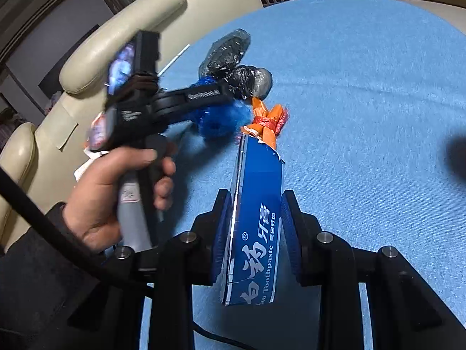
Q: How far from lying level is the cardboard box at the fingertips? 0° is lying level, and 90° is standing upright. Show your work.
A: Ends: lower [249, 307]; upper [260, 135]
Axis, upper to lower (right, down, forward): [-0.09, 0.96, -0.26]
Up: [-0.46, -0.50, -0.74]
Result: 14°
